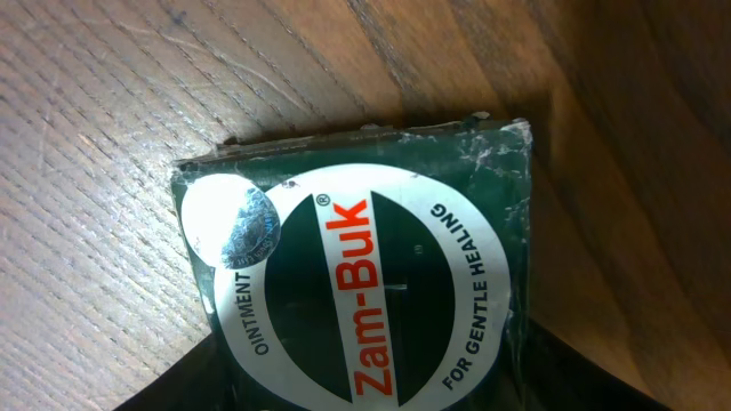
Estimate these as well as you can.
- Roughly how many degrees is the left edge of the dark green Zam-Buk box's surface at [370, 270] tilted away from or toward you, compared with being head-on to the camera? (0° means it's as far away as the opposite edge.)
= 0 degrees.
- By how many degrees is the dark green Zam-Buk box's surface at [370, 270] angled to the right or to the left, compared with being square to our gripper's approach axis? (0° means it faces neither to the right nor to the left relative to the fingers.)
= 1 degree left.
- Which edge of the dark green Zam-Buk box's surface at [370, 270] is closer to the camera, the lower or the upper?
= Upper.
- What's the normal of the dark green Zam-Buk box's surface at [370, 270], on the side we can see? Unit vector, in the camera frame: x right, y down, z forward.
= x=-0.02, y=0.26, z=-0.97
